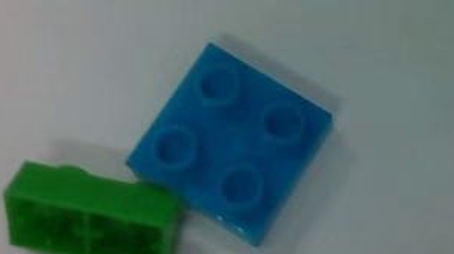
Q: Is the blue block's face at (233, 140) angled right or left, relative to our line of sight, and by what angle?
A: 2 degrees left
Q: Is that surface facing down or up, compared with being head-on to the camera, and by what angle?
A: 14 degrees up
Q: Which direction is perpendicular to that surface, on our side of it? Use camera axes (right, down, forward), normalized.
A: [-0.05, -0.25, -0.97]
